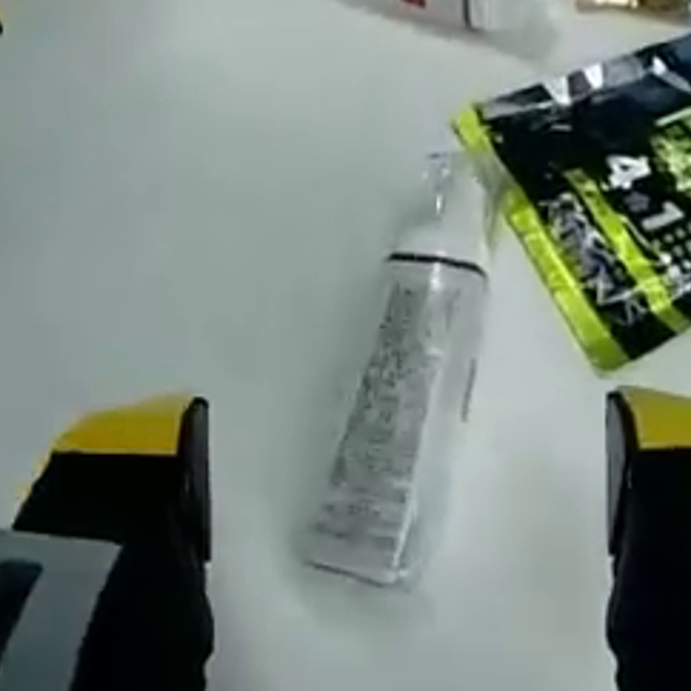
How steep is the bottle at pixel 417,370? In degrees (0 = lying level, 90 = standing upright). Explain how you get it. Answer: Ends: upper 466,156; lower 362,580
Axis, lower to upper (right, down, forward): [0.28, -0.87, 0.41]
Up: [-0.19, -0.44, -0.88]
Result: 2 degrees
